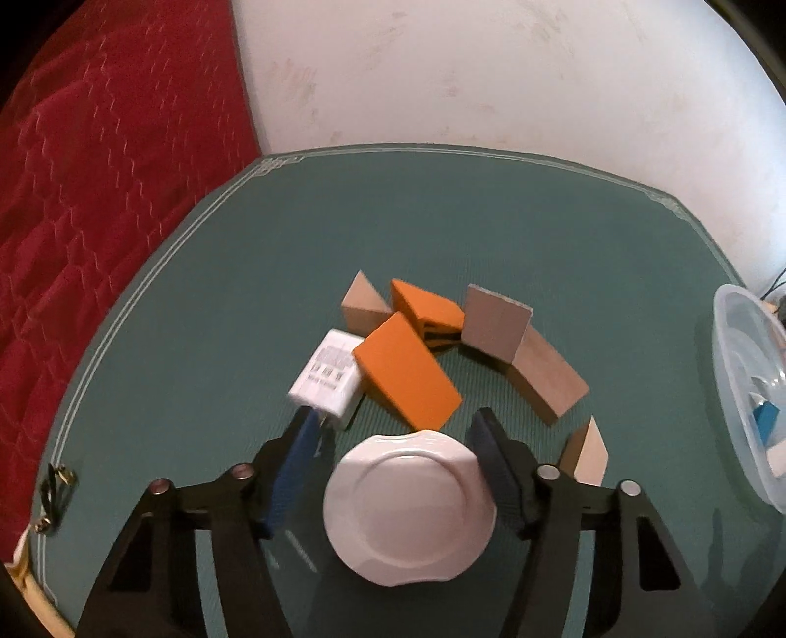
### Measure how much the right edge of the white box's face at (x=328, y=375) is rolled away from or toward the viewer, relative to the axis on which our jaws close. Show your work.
Normal (right, down, forward): [-0.03, -0.67, -0.75]
Line between the fingertips: [1.00, 0.01, 0.01]
Result: 3° toward

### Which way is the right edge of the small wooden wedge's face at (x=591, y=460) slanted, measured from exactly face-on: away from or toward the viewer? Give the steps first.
Normal (right, down, forward): [0.51, -0.24, -0.83]
Result: away

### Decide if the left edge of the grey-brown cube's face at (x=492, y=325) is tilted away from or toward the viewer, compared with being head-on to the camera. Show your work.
Normal (right, down, forward): [-0.55, 0.64, -0.54]
Result: away

